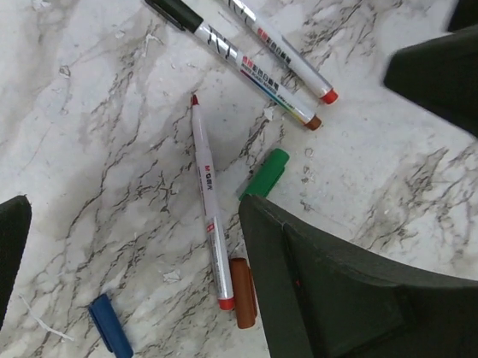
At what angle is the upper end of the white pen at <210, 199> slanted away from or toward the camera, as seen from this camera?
toward the camera by 5 degrees
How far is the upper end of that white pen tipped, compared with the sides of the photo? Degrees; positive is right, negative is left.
-9
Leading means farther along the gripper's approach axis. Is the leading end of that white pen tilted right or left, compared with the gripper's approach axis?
left
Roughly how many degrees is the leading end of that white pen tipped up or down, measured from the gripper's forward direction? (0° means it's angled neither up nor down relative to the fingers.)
up by 37 degrees
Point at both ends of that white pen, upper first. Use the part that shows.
<193, 95> and <227, 310>
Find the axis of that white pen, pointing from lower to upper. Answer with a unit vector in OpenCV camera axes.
(-0.15, -0.99, -0.04)
